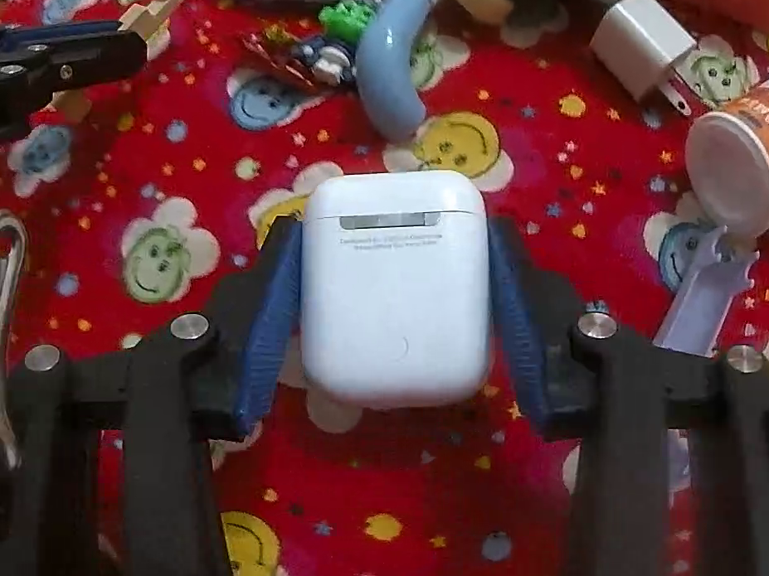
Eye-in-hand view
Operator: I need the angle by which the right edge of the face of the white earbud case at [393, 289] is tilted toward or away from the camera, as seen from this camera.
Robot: 4 degrees toward.
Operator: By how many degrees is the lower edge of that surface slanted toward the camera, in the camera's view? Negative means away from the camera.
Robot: 8
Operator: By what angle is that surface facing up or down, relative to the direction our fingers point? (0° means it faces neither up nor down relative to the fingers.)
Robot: 44 degrees up.
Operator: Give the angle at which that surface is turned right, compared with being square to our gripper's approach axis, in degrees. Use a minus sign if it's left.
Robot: -5
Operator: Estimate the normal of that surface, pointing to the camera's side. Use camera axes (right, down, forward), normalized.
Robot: (-0.08, -0.13, -0.99)
